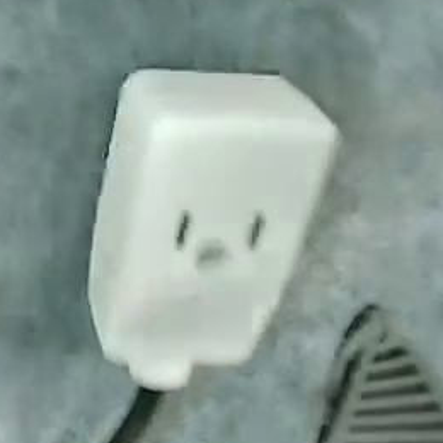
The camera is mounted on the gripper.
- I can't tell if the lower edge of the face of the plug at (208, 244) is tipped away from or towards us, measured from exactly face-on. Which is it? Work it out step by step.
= Normal (right, down, forward): x=0.29, y=0.51, z=-0.81
Result: away from us
